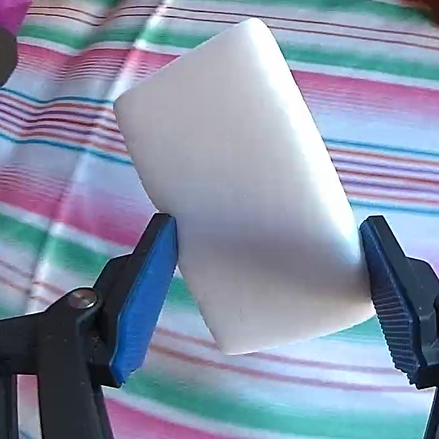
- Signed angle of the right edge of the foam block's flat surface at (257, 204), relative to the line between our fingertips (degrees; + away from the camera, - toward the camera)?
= -14
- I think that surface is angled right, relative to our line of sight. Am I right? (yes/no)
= no
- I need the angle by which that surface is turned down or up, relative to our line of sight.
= 12 degrees down
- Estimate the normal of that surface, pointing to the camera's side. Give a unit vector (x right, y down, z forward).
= (-0.35, 0.23, -0.91)
